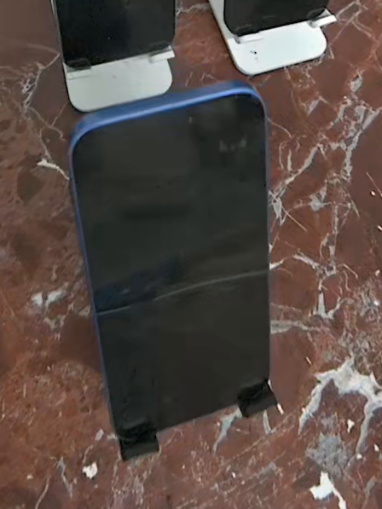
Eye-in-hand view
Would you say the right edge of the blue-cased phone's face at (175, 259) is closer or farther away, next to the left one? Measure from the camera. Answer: farther away
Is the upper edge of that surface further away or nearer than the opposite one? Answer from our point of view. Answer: nearer
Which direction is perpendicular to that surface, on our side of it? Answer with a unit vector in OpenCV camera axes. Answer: [0.31, 0.66, -0.68]
